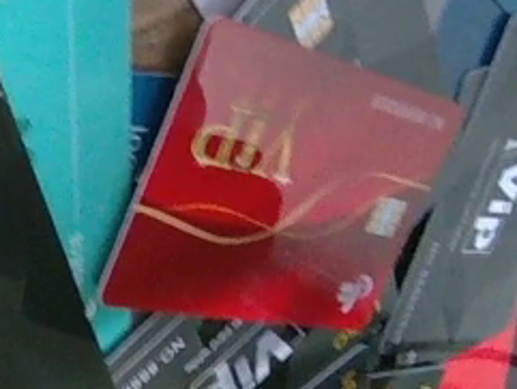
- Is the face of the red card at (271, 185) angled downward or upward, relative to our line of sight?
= down
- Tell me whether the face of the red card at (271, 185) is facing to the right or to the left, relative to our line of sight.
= right
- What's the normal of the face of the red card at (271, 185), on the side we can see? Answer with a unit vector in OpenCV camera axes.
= x=0.74, y=0.39, z=-0.55
